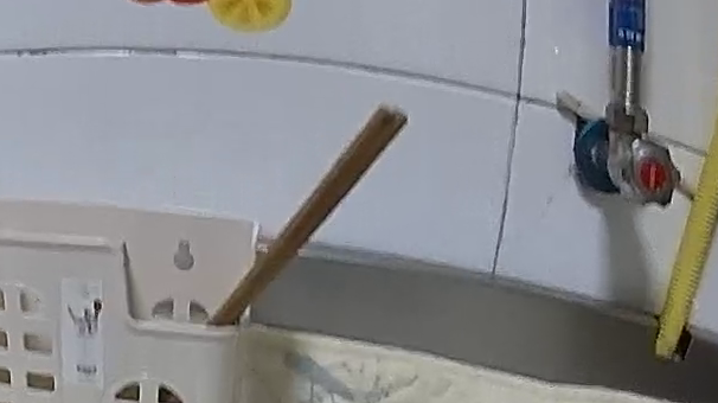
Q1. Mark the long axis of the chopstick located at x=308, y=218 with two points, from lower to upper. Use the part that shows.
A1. x=216, y=329 and x=399, y=109

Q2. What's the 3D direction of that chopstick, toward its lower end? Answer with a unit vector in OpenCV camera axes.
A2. x=-0.59, y=0.66, z=0.46

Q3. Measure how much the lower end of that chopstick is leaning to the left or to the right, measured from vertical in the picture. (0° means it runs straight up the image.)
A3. left by 40 degrees

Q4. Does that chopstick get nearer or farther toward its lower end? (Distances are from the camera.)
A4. farther

